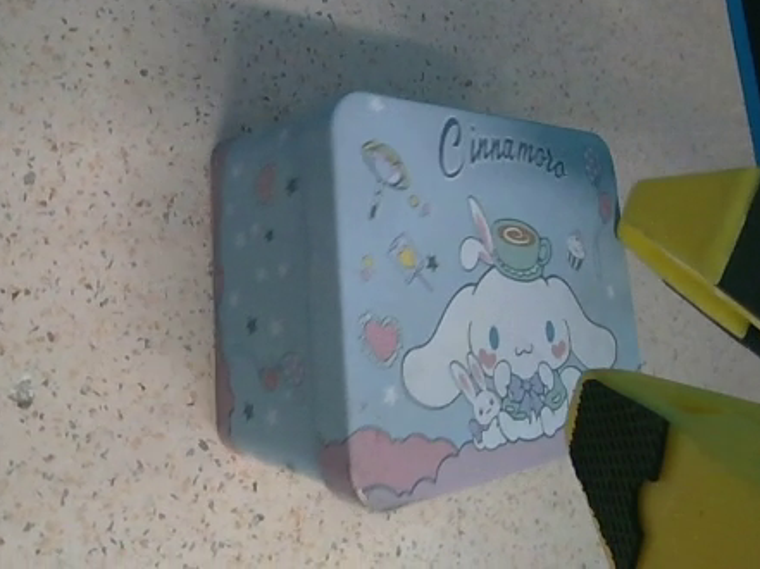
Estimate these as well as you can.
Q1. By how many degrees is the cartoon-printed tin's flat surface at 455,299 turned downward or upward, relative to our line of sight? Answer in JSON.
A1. {"direction": "up", "degrees": 1}

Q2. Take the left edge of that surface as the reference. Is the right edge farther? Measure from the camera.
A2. Yes

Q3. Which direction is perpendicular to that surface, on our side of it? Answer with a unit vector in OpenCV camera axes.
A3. [0.71, -0.02, -0.70]

